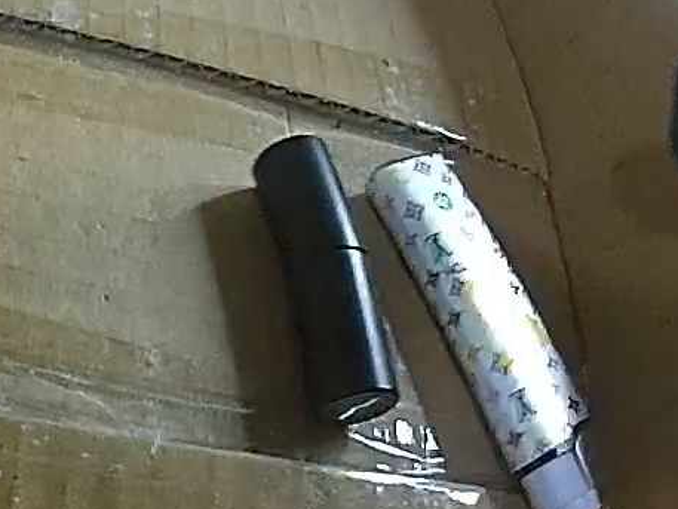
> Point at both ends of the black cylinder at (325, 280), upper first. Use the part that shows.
(288, 137) and (354, 425)
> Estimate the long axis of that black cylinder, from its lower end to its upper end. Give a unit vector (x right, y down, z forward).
x=-0.23, y=-0.85, z=0.47
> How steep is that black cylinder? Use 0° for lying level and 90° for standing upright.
1 deg.
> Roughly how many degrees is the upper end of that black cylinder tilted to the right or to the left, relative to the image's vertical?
13 deg to the left.
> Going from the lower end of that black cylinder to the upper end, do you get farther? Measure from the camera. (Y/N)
Y
